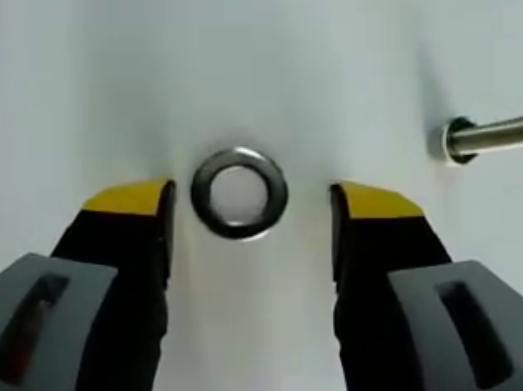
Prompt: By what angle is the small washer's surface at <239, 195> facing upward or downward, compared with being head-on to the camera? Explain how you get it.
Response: Normal (right, down, forward): [0.04, 0.12, -0.99]
Result: 7° down

